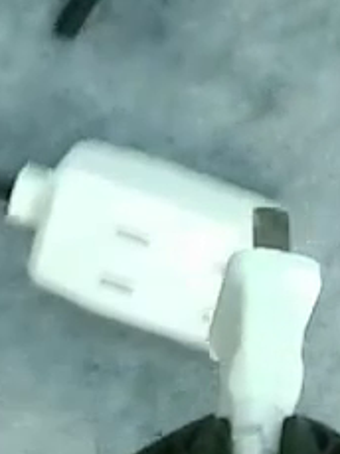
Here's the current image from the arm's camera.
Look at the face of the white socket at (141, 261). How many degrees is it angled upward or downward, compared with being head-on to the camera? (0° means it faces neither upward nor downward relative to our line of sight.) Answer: 27° down.
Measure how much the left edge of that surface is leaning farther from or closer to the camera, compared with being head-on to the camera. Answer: 14° farther.
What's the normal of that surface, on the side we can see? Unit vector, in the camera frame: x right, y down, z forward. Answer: x=-0.19, y=0.41, z=-0.89
